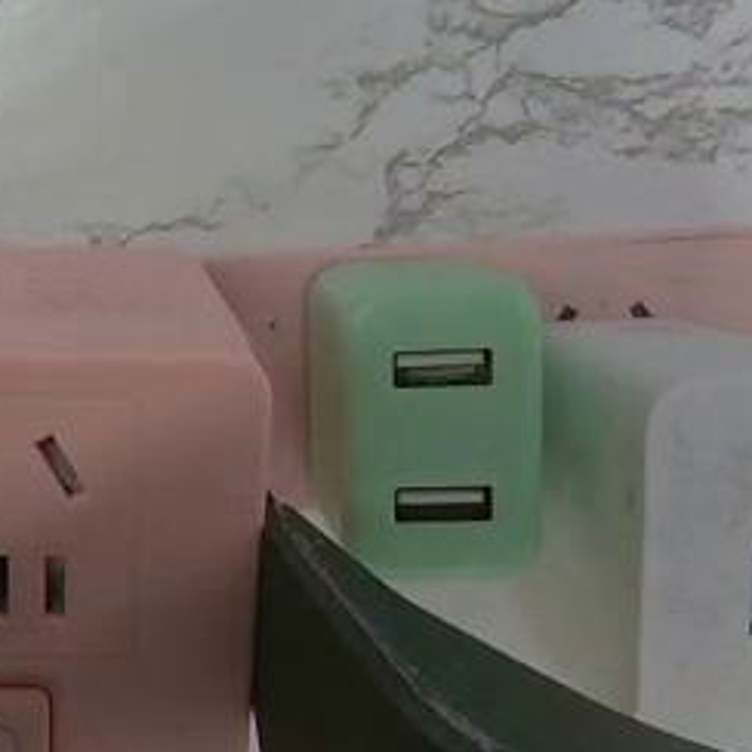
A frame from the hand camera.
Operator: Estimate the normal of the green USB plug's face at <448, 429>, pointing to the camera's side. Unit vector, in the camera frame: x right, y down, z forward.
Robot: x=0.13, y=0.12, z=-0.98
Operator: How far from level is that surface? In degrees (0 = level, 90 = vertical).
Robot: 2 degrees
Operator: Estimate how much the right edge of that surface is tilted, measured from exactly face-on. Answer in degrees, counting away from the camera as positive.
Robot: 11
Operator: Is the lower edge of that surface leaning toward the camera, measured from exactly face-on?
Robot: no
